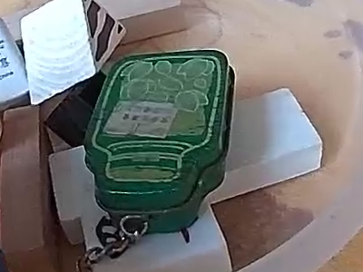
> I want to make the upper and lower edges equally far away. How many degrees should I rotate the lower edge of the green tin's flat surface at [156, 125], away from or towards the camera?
turn it away from the camera by 48 deg
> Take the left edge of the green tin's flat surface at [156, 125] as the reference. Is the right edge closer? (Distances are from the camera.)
yes
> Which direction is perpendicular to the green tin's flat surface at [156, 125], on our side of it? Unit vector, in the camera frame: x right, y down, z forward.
(-0.16, -0.72, -0.68)
